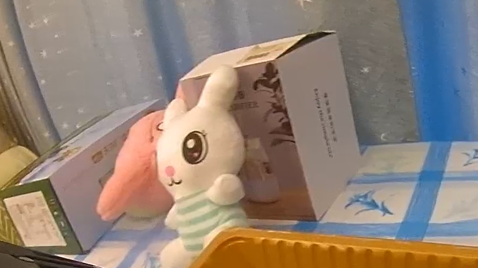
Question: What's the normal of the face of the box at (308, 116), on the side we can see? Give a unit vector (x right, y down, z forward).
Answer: (0.76, -0.06, -0.65)

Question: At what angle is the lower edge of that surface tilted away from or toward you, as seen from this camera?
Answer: 6 deg toward me.

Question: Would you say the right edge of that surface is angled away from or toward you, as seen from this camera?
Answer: Away from me.

